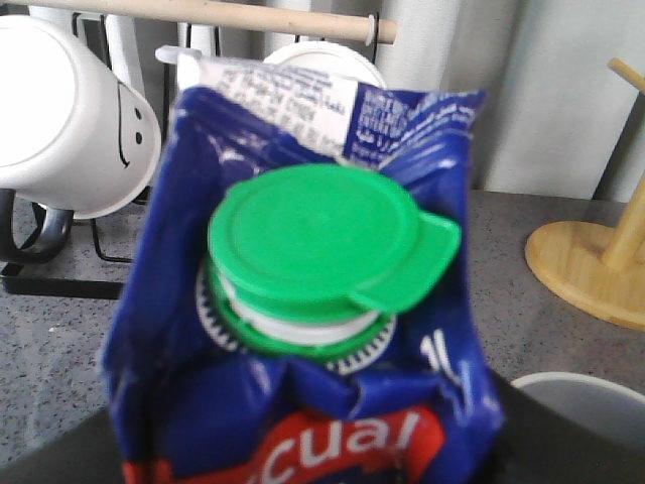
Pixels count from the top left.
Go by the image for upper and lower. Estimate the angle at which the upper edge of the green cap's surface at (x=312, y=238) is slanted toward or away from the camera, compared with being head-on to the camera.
38° away
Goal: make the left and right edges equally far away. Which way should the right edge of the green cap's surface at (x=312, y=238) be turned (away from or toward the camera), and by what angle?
Turn it 1° away from the camera
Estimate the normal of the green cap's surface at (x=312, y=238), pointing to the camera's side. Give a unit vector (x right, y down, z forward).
(0.00, -0.61, -0.79)
